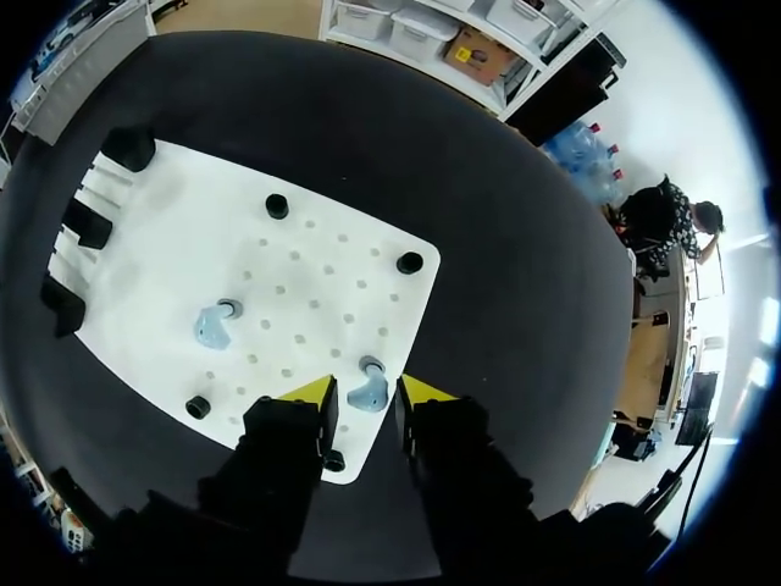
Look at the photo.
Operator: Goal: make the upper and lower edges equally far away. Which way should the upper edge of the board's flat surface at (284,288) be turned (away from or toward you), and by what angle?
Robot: Turn it 7° toward me.
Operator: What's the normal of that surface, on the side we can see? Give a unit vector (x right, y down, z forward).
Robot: x=0.30, y=-0.10, z=-0.95
